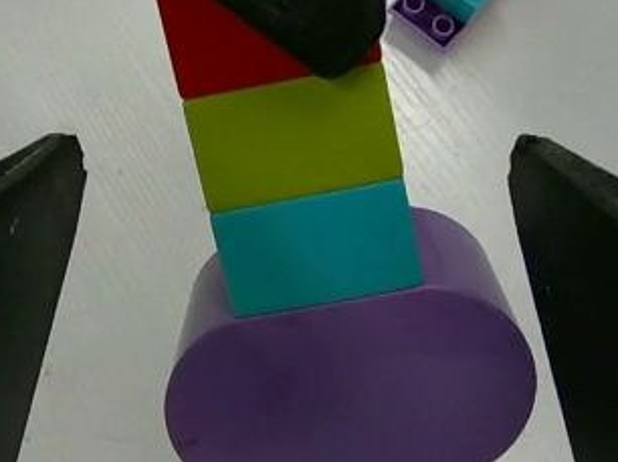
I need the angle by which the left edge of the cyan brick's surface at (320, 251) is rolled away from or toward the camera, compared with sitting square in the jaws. 1° away
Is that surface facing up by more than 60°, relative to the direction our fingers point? No
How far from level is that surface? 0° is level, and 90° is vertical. 29°
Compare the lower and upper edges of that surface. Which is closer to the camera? Upper
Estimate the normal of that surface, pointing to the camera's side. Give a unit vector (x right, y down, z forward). [-0.02, 0.38, -0.93]
